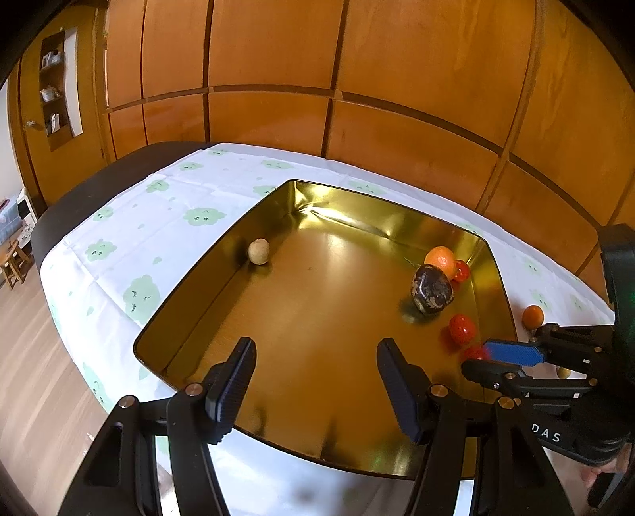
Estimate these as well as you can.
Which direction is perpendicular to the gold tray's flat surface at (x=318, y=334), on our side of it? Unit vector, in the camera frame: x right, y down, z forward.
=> [0.12, -0.73, -0.68]
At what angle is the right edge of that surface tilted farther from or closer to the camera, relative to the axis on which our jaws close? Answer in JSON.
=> {"direction": "farther", "degrees": 6}
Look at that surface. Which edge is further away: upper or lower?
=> upper
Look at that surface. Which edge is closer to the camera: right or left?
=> left
